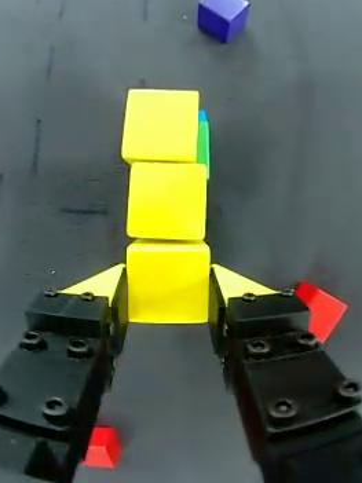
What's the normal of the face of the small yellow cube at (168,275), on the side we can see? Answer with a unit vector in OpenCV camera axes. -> x=-0.02, y=0.11, z=-0.99
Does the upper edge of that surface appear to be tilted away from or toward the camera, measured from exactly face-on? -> toward the camera
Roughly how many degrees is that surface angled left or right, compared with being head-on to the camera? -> 4° left
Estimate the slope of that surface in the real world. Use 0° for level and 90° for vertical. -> 3°
